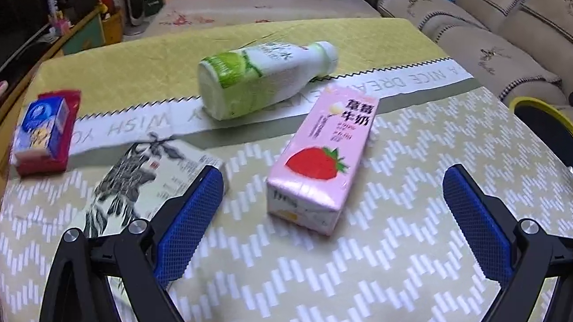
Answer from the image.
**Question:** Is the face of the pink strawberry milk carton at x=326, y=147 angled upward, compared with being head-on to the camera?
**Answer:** yep

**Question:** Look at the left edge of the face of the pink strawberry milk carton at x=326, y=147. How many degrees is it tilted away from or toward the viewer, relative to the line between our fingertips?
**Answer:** toward by 9 degrees

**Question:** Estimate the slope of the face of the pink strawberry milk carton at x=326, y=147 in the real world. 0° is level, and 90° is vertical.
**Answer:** 1 degree

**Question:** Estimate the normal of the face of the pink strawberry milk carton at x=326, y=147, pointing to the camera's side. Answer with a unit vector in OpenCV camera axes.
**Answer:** (0.06, -0.61, -0.79)

